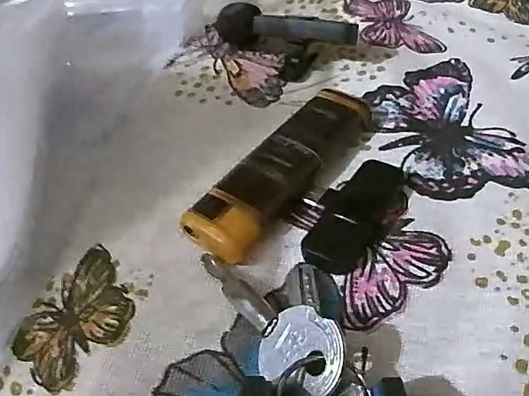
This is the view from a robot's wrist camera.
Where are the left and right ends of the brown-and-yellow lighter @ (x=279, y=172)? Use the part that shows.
(x=200, y=250) and (x=359, y=96)
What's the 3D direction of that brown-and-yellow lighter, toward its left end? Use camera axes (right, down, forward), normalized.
[-0.61, 0.61, -0.51]
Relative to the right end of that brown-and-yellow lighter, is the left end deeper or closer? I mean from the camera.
Closer
